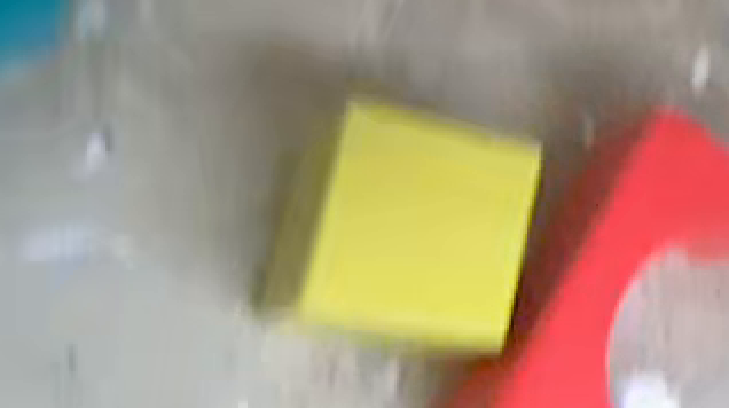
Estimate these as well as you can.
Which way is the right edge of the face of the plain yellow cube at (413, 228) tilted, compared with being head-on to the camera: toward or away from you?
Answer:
away from me
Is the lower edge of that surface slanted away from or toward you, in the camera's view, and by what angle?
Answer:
toward me by 6 degrees
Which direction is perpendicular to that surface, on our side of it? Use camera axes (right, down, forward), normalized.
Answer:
[0.24, -0.11, -0.96]
